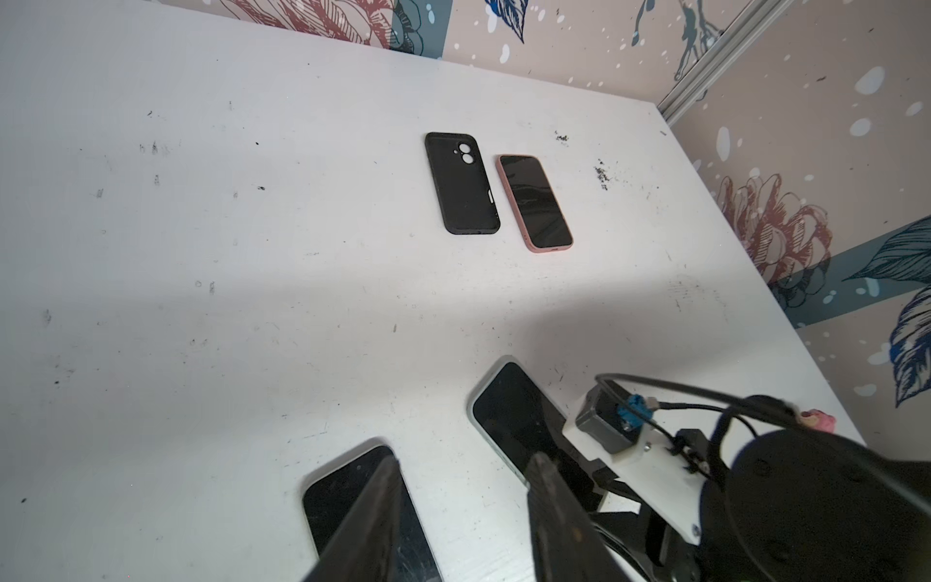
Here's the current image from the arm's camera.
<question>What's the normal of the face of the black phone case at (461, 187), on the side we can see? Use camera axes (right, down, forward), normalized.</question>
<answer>x=0.33, y=-0.43, z=-0.84</answer>
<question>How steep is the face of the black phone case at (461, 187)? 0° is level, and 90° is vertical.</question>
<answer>1°.</answer>
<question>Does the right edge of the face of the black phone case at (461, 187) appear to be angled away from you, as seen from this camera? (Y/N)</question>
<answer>Y</answer>
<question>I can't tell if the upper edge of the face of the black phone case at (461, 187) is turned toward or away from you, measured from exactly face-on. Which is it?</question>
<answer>Away from me.</answer>
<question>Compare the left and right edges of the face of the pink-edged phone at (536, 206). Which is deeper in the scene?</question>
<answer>The right edge.</answer>
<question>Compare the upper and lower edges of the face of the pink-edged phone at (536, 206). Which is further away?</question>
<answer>The upper edge.</answer>
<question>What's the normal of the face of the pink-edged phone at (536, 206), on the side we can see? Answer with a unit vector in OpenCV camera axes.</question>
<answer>x=0.33, y=-0.41, z=-0.85</answer>
